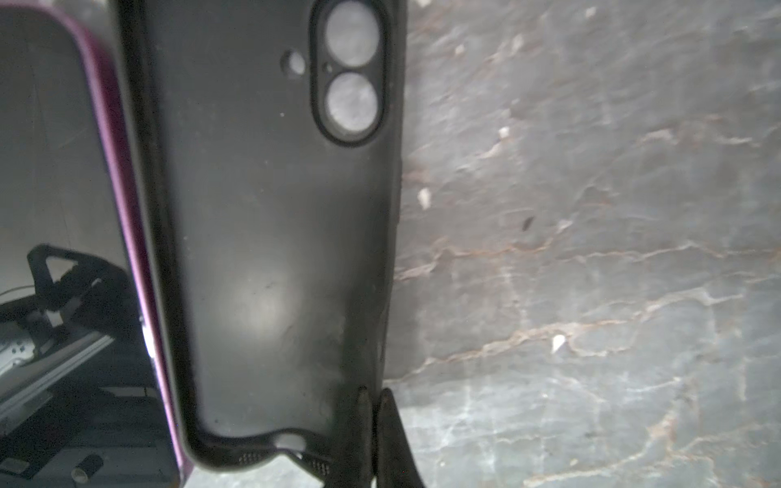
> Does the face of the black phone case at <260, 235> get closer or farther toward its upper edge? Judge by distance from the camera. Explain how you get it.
Normal (right, down, forward): x=0.10, y=0.22, z=-0.97
Result: Closer.
